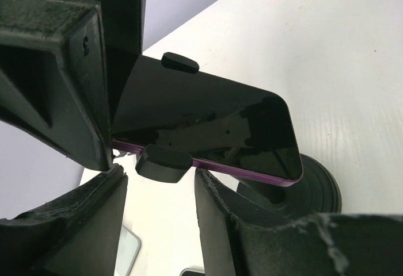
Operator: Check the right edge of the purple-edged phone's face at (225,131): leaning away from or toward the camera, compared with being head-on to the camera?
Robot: away
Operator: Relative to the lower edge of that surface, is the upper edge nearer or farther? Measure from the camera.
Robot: farther
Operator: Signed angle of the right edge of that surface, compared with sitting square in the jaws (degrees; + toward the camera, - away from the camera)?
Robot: -15
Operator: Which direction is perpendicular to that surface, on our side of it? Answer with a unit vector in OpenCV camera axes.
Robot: x=0.36, y=-0.49, z=-0.79
